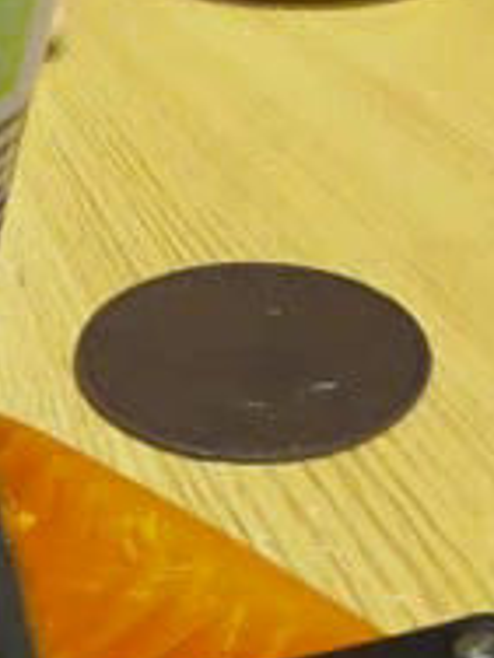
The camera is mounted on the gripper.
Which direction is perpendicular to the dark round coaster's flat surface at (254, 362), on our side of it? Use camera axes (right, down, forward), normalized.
[0.06, -0.74, -0.67]
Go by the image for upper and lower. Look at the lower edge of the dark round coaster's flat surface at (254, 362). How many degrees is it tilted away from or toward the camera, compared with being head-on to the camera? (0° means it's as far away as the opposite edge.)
46 deg toward
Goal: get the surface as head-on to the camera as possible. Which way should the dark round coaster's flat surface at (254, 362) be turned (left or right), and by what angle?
turn it 6 deg left
